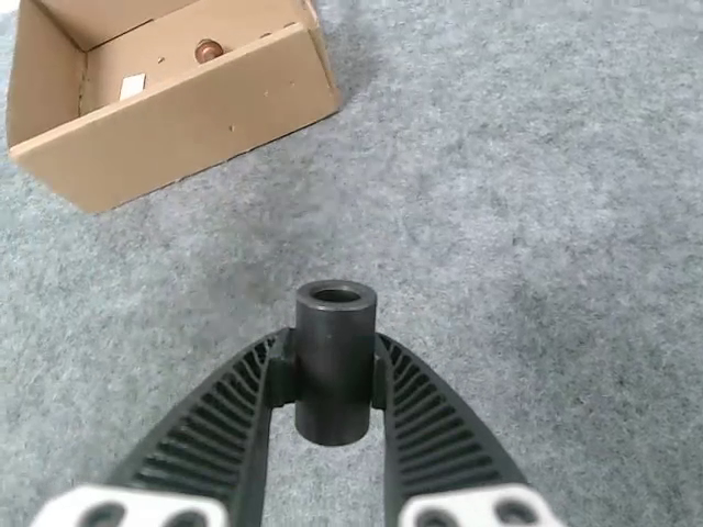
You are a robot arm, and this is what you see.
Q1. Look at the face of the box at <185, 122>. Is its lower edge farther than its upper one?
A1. yep

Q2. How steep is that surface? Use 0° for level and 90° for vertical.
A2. 89 deg

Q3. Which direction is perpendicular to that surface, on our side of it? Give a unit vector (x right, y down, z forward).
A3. [0.28, 0.82, -0.50]

